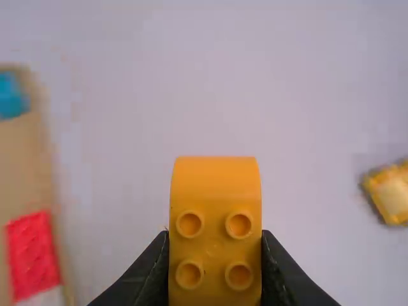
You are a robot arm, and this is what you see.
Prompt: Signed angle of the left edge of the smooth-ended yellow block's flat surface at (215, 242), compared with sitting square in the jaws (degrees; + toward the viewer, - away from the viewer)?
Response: -1

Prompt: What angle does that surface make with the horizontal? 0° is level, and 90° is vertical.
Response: 15 deg

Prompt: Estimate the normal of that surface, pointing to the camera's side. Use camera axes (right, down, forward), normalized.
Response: (-0.04, -0.20, -0.98)

